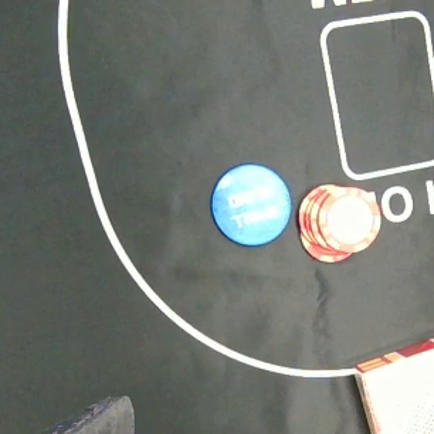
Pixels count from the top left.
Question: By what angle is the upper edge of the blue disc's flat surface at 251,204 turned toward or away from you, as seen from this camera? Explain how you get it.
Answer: Normal (right, down, forward): [0.05, -0.03, -1.00]
Result: 3 degrees away.

